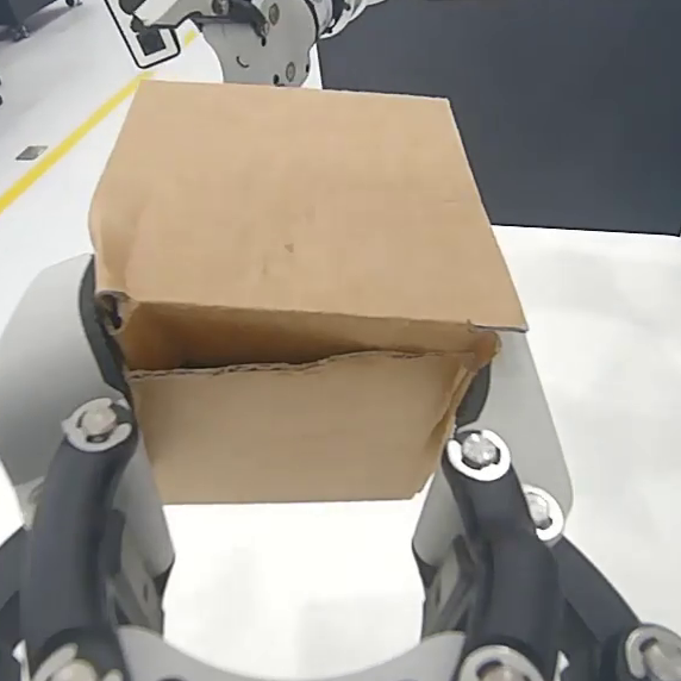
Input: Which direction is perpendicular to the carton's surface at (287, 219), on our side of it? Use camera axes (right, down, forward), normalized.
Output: [0.15, -0.60, -0.79]
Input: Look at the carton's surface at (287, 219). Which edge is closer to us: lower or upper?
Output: lower
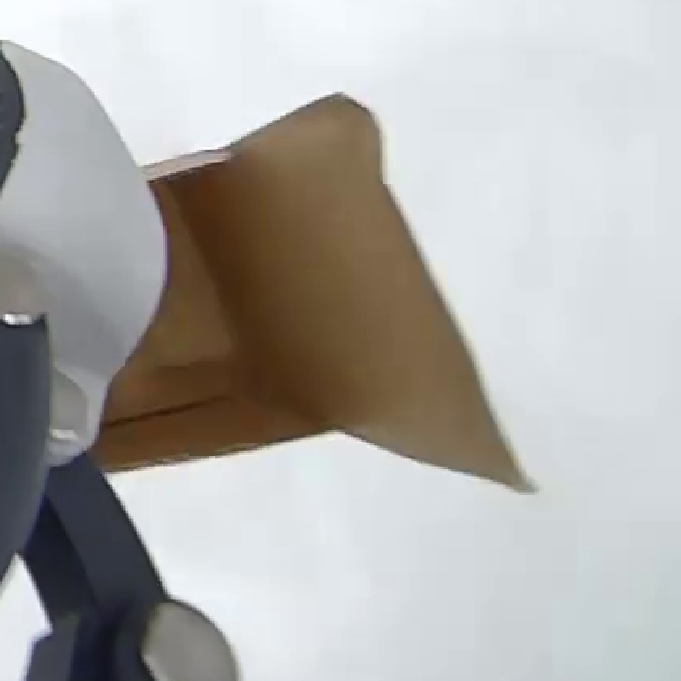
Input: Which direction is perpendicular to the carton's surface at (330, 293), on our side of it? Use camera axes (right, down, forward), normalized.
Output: [-0.90, 0.30, -0.32]
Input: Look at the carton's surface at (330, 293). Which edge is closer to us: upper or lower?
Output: upper
